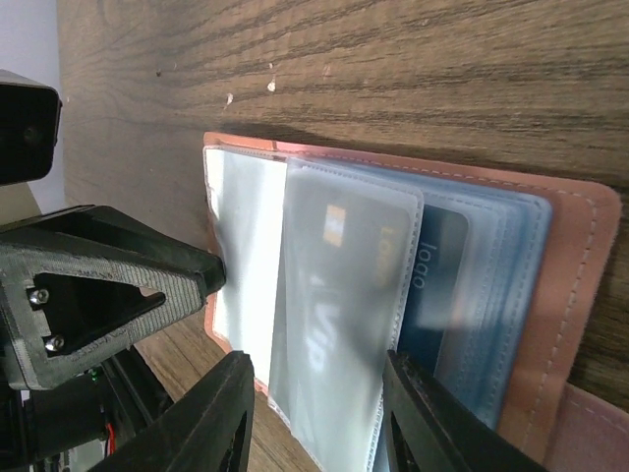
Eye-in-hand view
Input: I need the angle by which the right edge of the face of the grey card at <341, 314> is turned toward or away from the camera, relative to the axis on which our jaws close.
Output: 48° toward
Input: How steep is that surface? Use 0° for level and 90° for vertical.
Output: 1°
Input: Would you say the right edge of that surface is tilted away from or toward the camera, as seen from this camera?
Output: toward
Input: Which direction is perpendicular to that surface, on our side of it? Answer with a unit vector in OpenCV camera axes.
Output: [-0.75, 0.06, -0.66]
